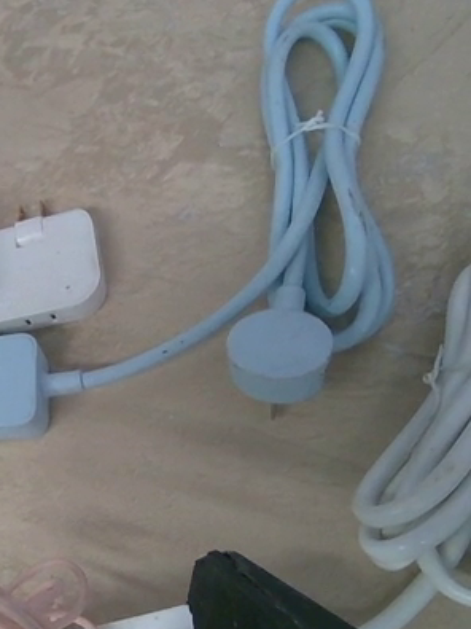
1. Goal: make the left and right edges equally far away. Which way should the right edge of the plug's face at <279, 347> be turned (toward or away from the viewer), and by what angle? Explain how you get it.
Normal (right, down, forward): x=-0.10, y=-0.66, z=-0.75
Result: turn it away from the viewer by 4°
